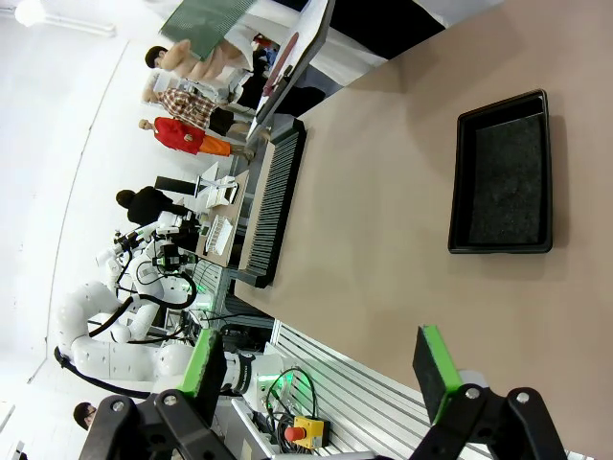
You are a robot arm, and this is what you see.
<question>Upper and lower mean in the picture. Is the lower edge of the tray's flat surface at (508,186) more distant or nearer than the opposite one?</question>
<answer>nearer</answer>
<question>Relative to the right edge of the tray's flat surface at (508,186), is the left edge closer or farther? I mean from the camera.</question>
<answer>farther</answer>
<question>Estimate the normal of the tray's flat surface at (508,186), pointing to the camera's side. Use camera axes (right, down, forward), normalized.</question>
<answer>(-0.85, -0.25, -0.46)</answer>
